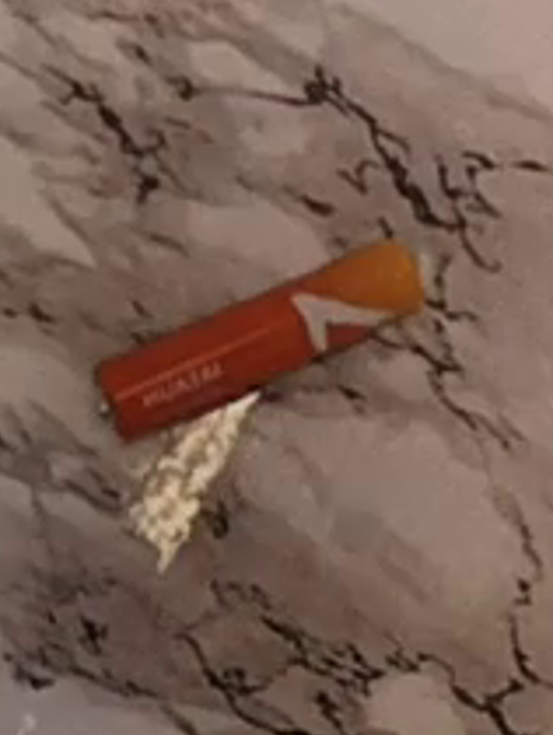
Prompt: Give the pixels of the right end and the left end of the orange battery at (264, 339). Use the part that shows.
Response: (420, 269) and (107, 407)

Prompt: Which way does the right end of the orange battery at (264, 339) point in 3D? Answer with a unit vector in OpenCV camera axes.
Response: (0.90, -0.39, 0.20)

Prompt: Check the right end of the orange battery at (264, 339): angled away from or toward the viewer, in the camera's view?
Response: away from the viewer

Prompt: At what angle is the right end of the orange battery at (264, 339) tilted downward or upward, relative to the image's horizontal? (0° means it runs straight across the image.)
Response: upward by 24 degrees

